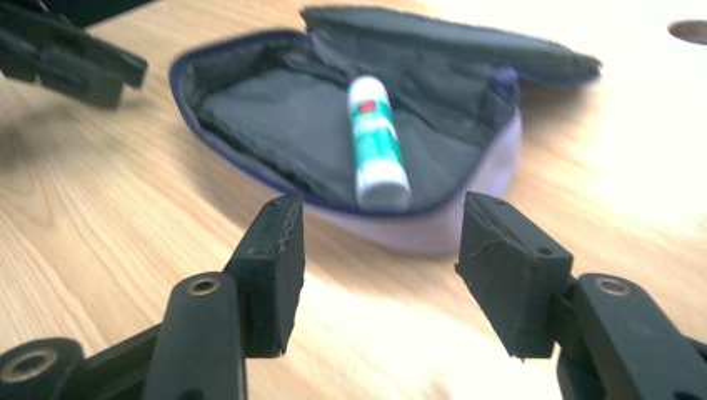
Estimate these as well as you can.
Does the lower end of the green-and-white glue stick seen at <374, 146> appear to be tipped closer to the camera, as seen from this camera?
yes
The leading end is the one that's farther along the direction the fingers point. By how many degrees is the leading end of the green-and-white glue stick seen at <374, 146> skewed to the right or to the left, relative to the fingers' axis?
left by 3°
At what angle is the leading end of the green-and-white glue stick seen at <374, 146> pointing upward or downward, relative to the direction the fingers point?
up by 28°
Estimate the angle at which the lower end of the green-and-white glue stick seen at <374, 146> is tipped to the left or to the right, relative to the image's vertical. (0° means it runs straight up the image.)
right by 8°
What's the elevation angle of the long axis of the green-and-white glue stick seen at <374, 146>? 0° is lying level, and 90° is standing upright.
2°
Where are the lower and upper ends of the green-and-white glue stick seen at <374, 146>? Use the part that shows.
<384, 214> and <364, 74>
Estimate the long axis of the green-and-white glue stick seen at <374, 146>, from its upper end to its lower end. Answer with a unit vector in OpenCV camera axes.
[0.05, 0.71, -0.70]
